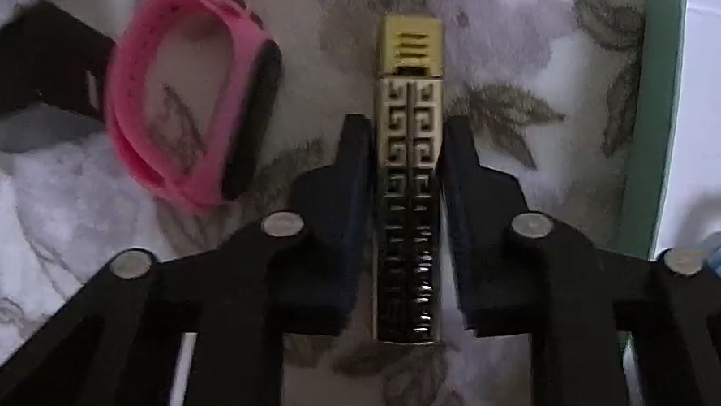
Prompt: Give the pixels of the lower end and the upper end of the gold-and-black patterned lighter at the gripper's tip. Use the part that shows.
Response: <407, 343> and <410, 15>

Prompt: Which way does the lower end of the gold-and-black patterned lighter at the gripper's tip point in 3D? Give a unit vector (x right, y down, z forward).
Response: x=-0.02, y=1.00, z=0.06

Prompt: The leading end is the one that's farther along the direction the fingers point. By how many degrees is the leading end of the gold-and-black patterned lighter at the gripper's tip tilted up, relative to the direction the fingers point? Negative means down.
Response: 55

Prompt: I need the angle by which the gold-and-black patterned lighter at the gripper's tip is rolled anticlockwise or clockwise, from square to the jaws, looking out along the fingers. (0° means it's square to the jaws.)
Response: 1° clockwise

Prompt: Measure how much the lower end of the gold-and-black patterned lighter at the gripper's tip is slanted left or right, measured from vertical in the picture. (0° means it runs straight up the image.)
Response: 0°

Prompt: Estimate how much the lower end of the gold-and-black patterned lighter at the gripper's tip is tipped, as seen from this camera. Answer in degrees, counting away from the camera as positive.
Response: 1

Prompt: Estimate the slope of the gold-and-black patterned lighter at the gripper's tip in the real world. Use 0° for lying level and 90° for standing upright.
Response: 4°

